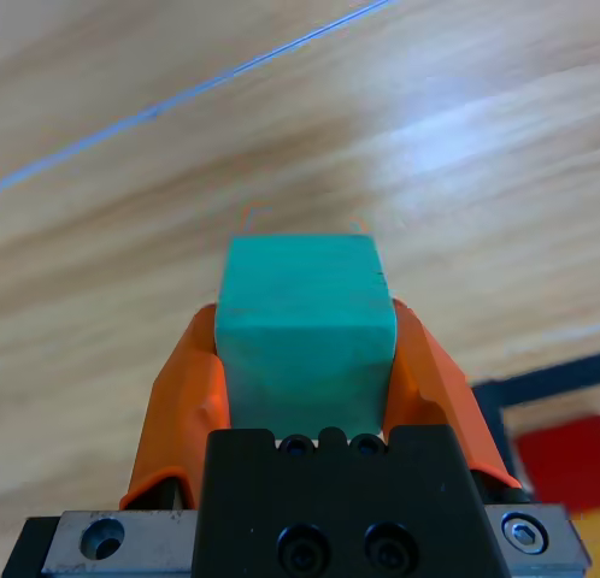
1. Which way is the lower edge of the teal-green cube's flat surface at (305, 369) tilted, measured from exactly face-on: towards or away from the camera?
Away
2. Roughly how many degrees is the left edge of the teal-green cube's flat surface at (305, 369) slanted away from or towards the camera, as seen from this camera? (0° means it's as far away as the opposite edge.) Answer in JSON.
{"direction": "towards", "degrees": 2}
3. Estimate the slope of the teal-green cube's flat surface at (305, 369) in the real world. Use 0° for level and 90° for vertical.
2 deg
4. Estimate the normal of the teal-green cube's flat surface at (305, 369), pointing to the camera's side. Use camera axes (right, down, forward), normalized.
[0.02, 0.53, -0.85]
